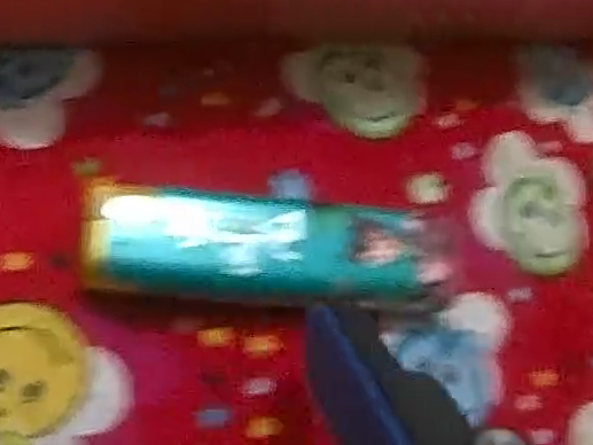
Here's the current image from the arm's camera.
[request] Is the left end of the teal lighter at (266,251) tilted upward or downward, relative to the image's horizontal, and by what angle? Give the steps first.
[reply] Ends: left (80,235); right (451,262)
Result: 4 degrees upward
